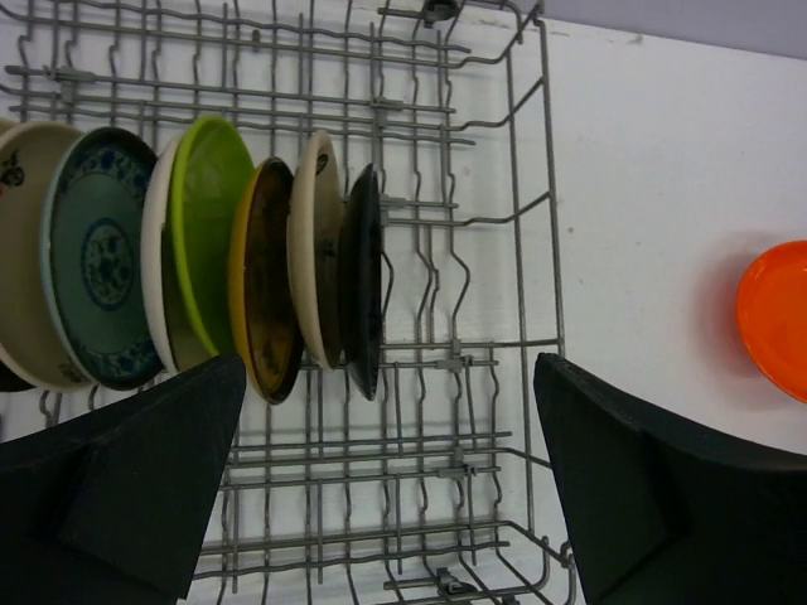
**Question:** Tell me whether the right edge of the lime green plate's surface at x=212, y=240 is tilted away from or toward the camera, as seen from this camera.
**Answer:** Away.

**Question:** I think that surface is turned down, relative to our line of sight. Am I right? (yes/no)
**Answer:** No.

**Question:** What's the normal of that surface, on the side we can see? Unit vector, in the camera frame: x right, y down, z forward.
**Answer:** [0.99, -0.11, -0.05]

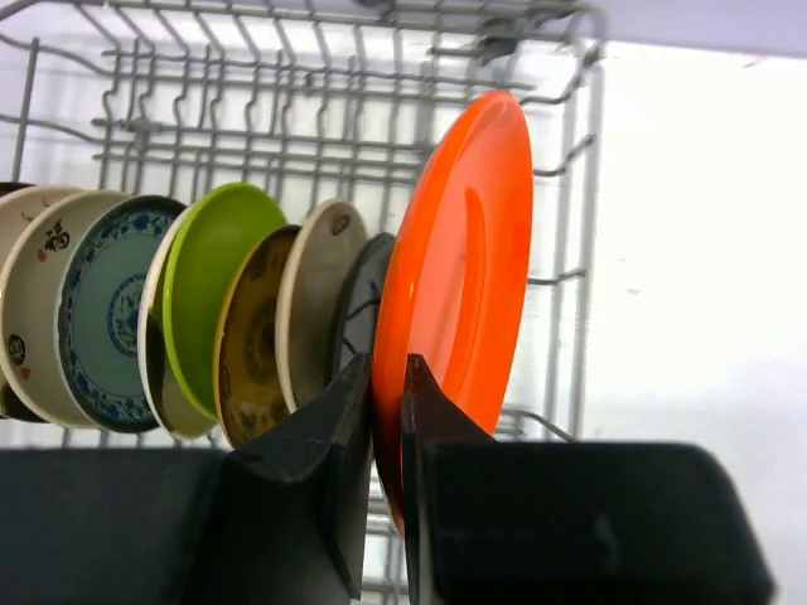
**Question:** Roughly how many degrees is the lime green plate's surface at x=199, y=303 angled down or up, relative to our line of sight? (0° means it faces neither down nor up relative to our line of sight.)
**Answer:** 1 deg up.

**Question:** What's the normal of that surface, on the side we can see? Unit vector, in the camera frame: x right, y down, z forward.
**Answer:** [0.97, -0.01, -0.25]

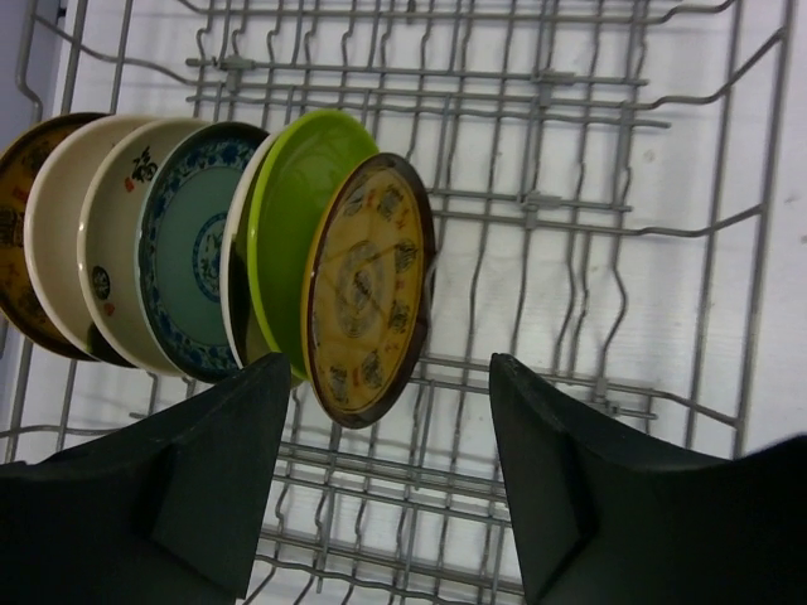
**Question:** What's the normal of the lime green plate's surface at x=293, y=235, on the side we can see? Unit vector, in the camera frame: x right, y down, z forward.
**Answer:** [0.92, 0.04, -0.40]

